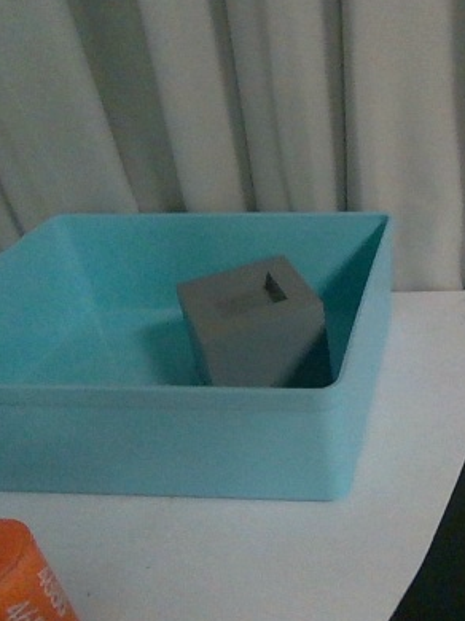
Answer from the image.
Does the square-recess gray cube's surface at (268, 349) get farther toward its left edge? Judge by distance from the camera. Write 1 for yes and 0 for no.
0

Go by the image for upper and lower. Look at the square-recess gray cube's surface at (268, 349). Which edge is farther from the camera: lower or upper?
lower

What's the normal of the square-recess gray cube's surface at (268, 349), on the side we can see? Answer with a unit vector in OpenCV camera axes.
[0.24, 0.48, -0.84]

